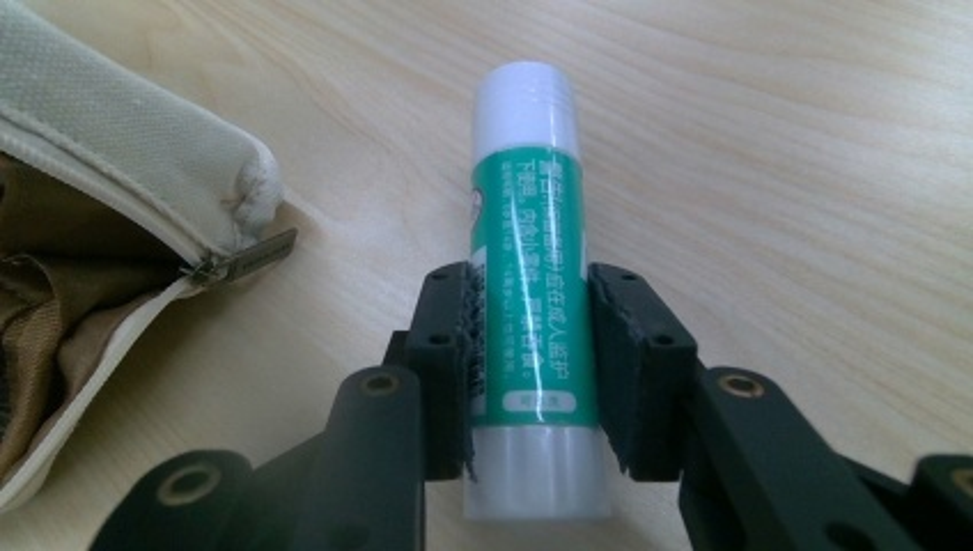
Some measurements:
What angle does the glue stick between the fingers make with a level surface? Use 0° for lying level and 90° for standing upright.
2°.
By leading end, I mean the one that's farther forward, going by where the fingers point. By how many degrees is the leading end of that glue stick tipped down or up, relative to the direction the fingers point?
49° up.
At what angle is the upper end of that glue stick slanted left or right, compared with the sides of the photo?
2° left.
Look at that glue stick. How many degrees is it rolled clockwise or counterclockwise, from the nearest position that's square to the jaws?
0°.
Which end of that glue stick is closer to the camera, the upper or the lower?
Lower.
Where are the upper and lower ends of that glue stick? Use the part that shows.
522,62 and 540,519
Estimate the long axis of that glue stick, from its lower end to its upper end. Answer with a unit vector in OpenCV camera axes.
x=0.00, y=-0.91, z=0.41
